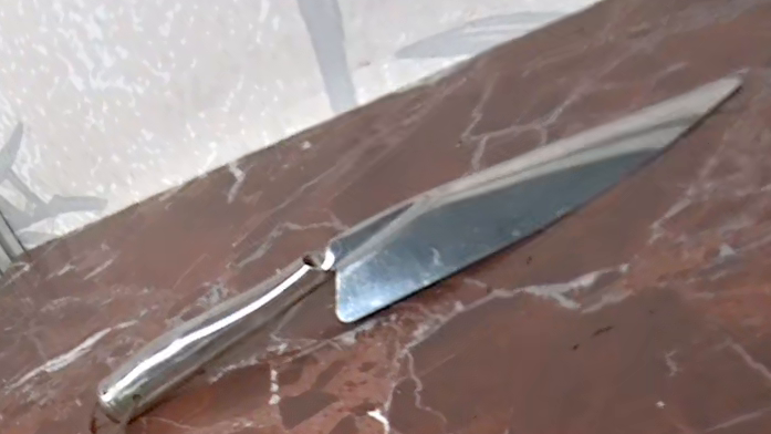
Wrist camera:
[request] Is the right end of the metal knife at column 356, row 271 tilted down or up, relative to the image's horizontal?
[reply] up
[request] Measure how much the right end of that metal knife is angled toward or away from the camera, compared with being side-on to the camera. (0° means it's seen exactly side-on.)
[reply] 3 degrees toward
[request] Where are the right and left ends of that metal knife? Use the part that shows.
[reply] column 741, row 96 and column 94, row 389
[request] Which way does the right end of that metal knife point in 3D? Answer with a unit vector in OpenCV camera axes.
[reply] (0.94, -0.33, 0.00)
